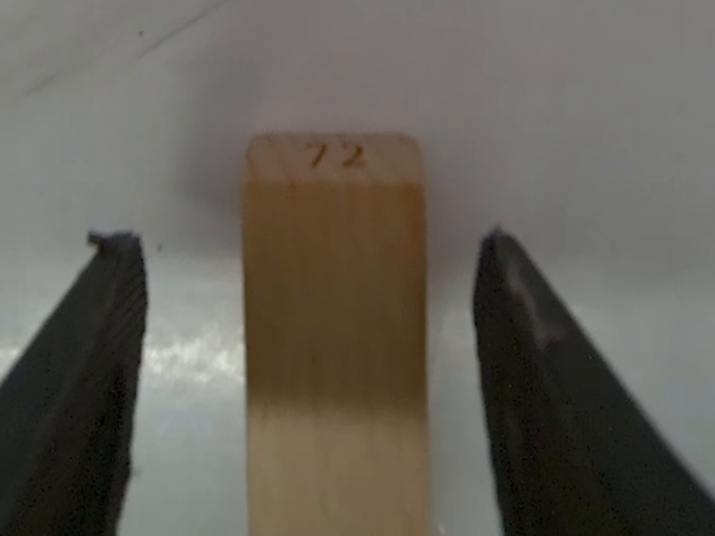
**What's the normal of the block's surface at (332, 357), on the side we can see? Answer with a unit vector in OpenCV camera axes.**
(0.06, 0.51, -0.86)

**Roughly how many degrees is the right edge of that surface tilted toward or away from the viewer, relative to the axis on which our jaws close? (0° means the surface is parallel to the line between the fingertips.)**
1° toward

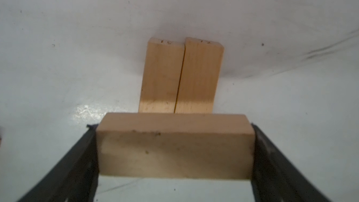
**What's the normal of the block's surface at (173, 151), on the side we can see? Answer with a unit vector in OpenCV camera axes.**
(-0.01, 0.49, -0.87)

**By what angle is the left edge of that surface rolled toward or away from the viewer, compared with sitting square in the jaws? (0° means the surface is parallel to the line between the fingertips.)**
3° away

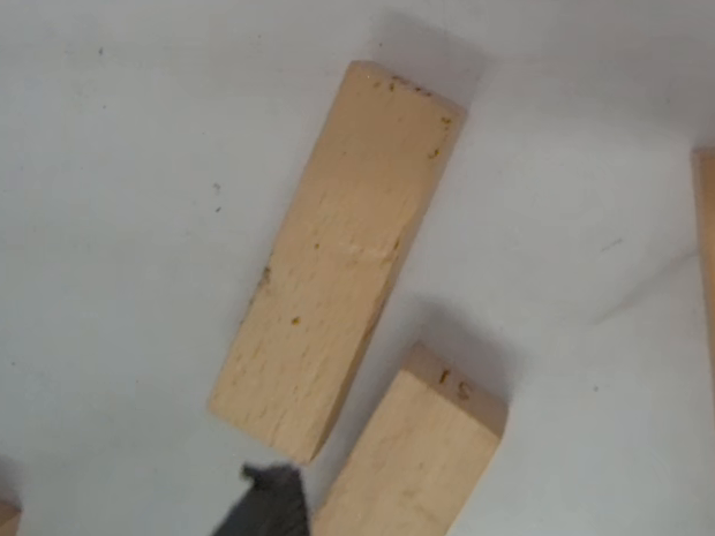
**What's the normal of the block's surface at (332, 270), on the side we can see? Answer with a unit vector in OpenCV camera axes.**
(-0.29, 0.23, -0.93)

